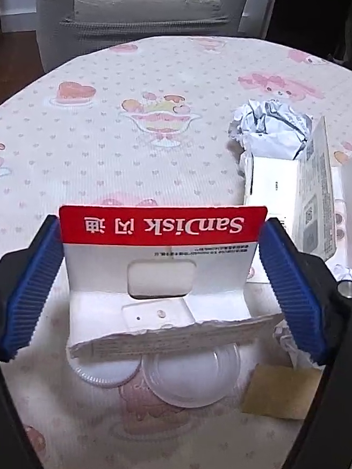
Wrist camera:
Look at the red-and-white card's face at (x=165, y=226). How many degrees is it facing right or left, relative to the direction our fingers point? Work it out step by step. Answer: Normal (right, down, forward): [0.11, 0.60, -0.79]
Fingers: [-0.05, -0.53, 0.84]
Result: 4 degrees right
